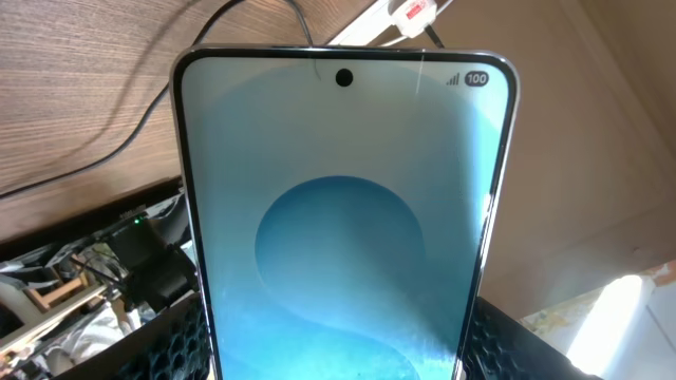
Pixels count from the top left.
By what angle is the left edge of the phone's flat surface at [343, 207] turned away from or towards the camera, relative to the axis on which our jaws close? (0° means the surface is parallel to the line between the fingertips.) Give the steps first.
Normal (right, down, forward): (0.01, 0.34, -0.94)
Line between the fingertips: (1.00, 0.01, 0.00)
Result: 1° towards.
